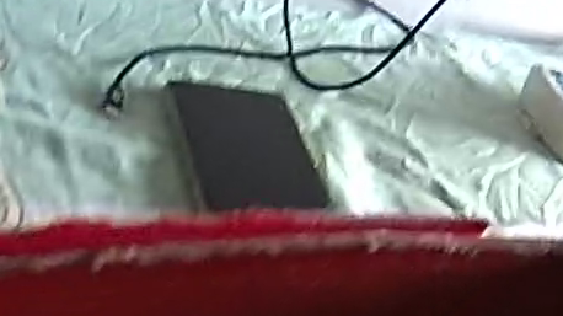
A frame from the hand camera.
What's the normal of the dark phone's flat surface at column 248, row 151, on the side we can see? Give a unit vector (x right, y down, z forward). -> x=0.31, y=-0.80, z=-0.51
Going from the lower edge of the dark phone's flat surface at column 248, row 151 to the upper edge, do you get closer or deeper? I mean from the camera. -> deeper
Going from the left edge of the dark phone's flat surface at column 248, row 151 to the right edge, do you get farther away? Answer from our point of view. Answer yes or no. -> yes
